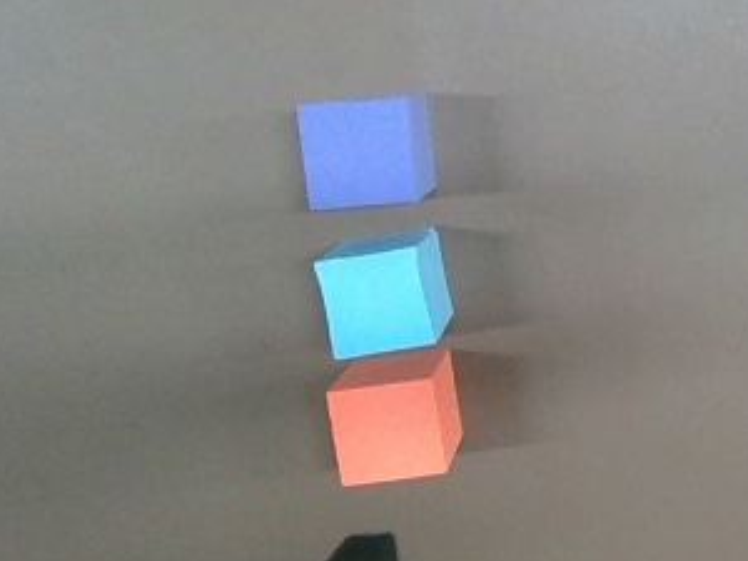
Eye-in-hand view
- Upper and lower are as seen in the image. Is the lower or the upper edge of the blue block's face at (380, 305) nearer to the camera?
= the upper edge
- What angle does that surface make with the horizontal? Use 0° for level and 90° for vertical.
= 2°
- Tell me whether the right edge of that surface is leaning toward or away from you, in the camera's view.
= toward me
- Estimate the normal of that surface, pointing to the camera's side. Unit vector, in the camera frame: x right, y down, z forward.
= x=-0.23, y=0.27, z=-0.93
